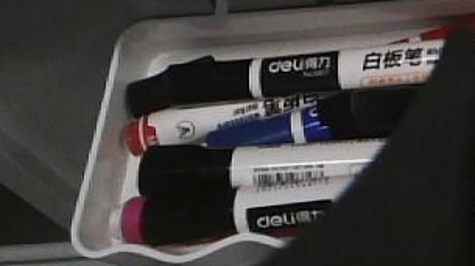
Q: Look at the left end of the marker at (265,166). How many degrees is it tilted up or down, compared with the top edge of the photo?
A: Down by 3°.
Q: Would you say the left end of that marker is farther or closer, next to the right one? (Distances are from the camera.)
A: Farther.
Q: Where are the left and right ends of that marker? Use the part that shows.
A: (137,173) and (382,159)
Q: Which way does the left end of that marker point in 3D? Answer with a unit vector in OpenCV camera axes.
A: x=-0.95, y=0.00, z=0.31
